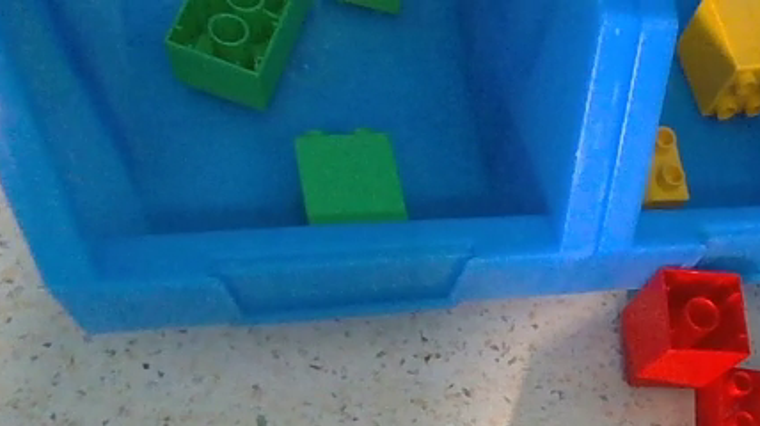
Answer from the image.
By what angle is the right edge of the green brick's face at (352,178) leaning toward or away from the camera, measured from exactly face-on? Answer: Away by 1°
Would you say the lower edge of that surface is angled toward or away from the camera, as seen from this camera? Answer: Toward
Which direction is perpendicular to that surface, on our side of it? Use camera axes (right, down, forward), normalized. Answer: [0.05, -0.52, -0.85]
